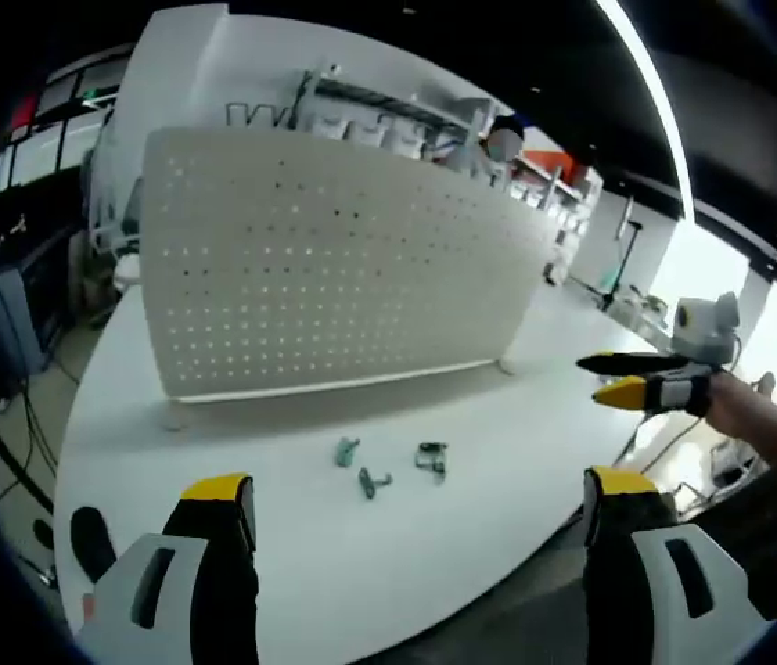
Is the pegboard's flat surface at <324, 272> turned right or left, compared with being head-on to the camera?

Right.

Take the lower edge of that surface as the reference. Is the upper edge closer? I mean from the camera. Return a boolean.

True

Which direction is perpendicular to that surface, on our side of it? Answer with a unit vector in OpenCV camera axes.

(0.44, 0.53, -0.73)

